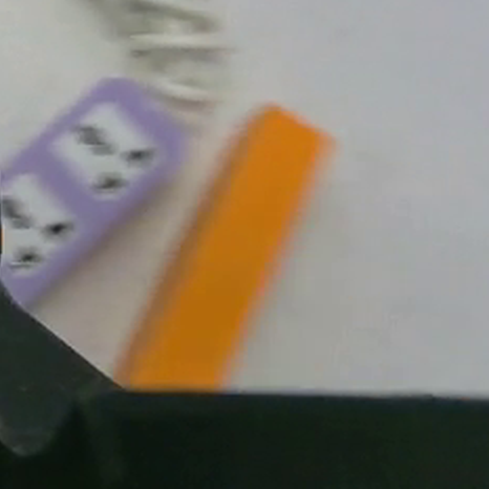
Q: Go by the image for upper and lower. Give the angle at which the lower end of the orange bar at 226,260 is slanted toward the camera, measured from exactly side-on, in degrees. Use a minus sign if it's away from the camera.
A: 25
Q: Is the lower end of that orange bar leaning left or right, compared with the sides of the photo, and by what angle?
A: 27 deg left.
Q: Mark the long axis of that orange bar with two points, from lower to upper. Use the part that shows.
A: 154,402 and 299,117
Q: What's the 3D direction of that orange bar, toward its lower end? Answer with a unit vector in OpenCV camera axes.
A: x=-0.40, y=0.80, z=-0.44
